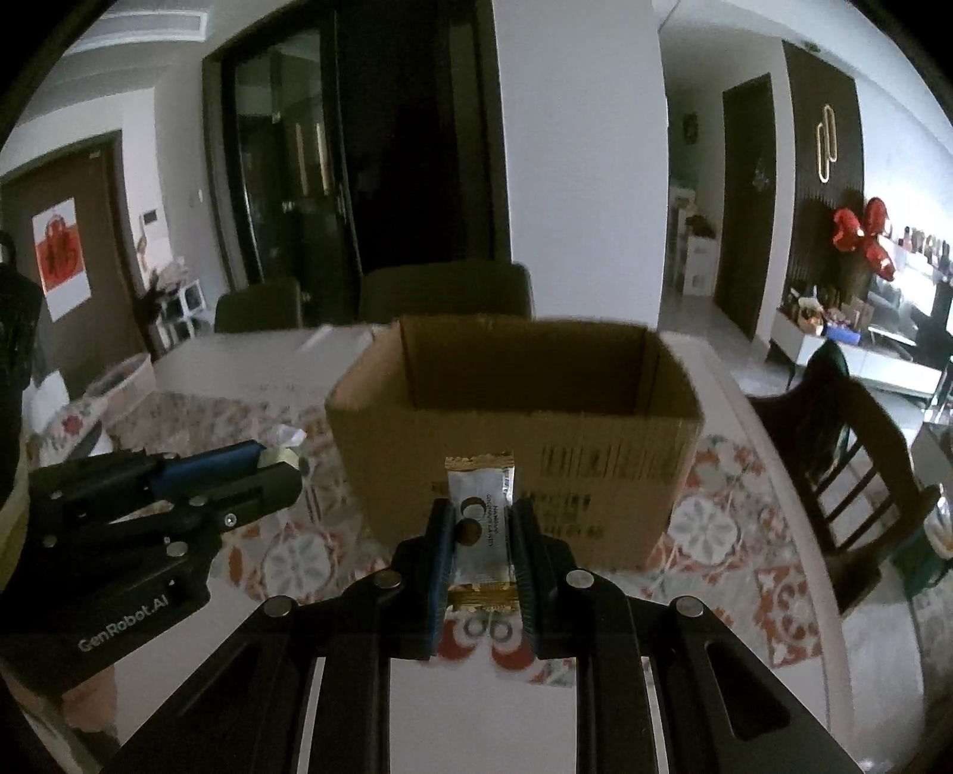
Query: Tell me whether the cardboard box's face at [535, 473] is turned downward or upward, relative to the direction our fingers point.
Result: downward
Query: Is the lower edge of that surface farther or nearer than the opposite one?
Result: farther
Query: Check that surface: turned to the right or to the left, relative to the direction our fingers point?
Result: to the left
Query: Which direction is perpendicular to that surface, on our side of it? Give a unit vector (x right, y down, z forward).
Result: x=-0.19, y=0.53, z=-0.83
